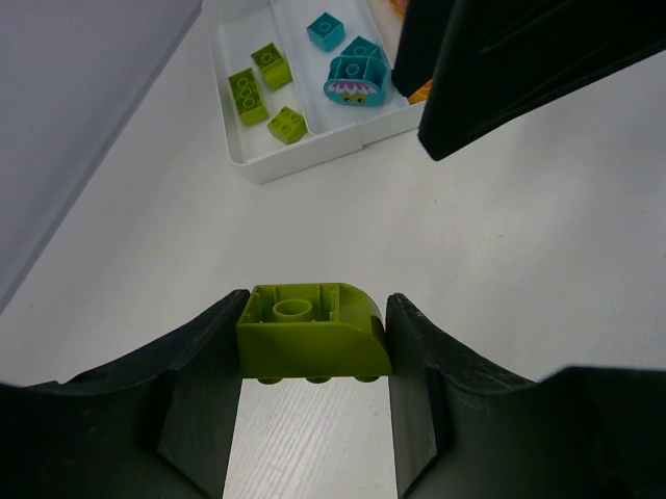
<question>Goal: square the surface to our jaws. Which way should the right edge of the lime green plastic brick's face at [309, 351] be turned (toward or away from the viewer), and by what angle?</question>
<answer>0°</answer>
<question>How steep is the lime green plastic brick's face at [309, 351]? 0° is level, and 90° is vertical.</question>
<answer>35°</answer>
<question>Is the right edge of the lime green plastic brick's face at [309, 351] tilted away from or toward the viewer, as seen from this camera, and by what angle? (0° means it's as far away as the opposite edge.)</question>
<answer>4° toward the viewer</answer>
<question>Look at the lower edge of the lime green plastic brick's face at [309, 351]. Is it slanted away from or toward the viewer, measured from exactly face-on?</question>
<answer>away from the viewer</answer>
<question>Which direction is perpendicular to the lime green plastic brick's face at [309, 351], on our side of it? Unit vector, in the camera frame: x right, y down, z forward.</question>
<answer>[0.00, 0.23, -0.97]</answer>
